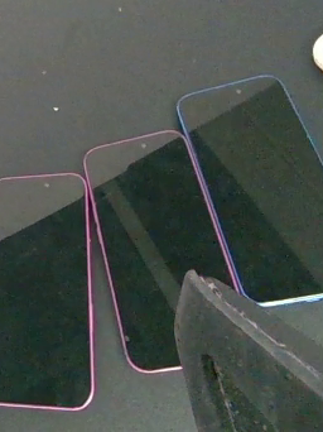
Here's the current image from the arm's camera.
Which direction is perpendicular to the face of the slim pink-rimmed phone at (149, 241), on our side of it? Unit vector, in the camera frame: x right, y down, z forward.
[-0.06, -0.33, -0.94]
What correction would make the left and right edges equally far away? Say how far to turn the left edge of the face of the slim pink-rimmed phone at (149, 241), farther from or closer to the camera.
Turn it 5 deg closer to the camera
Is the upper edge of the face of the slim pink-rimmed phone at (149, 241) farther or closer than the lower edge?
Farther
